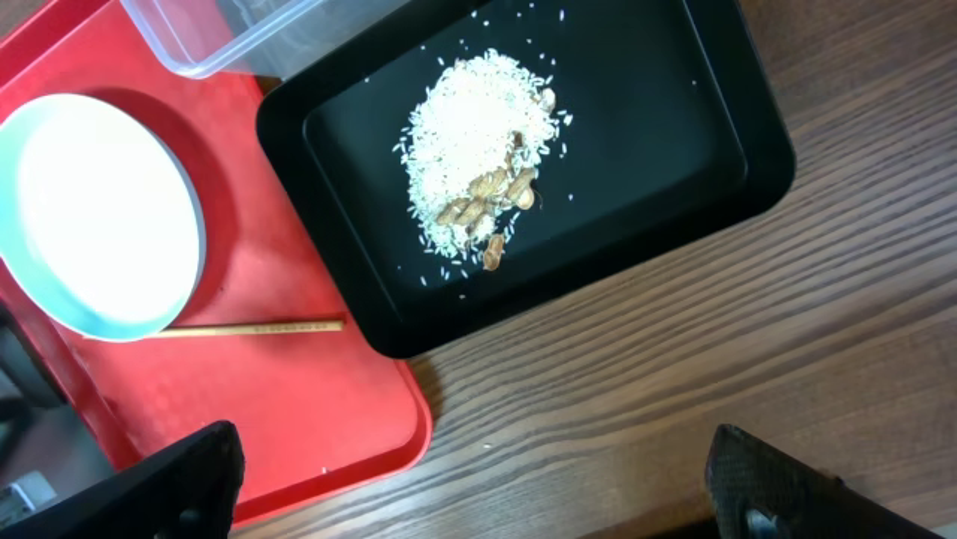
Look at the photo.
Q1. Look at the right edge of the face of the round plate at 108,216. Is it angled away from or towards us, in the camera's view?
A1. Towards us

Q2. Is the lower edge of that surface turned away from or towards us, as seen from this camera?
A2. Away from us

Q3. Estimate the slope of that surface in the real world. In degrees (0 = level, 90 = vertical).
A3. 0°

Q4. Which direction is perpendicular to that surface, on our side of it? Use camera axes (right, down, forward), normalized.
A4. x=-0.17, y=0.25, z=-0.95

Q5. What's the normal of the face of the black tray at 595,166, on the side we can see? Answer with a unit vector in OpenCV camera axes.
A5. x=-0.17, y=0.24, z=-0.96

